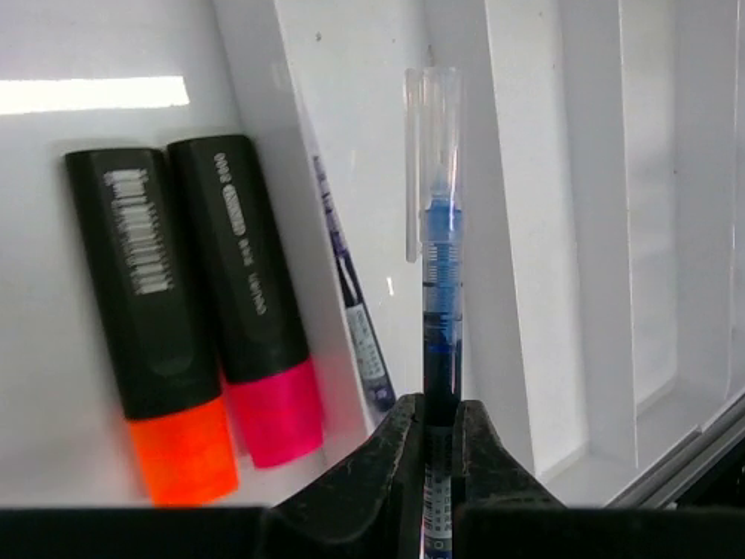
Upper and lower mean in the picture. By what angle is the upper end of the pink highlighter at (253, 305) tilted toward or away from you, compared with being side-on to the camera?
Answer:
Toward by 11°.
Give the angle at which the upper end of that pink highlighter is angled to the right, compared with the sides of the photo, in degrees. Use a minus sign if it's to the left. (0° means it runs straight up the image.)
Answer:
-12
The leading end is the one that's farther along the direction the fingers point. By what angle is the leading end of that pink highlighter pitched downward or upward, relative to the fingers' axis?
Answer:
Up by 56°.
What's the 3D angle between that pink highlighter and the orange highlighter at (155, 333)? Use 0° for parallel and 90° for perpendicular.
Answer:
0°.
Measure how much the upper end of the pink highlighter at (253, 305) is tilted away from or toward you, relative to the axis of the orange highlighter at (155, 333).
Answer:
0°.
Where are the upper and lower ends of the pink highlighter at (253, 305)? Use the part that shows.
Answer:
(217, 135) and (288, 463)
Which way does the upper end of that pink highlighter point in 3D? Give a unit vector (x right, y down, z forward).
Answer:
x=-0.15, y=-0.98, z=-0.16
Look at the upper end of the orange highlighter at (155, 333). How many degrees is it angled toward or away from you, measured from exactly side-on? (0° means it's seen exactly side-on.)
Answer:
Toward by 11°.
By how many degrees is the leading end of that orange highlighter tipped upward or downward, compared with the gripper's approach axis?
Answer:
Up by 56°.
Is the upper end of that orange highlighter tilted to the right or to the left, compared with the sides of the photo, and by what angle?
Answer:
Left by 15°.
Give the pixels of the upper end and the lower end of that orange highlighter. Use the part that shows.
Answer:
(107, 148) and (201, 505)
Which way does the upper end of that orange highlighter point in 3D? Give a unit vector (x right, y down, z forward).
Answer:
x=-0.14, y=-0.98, z=-0.16
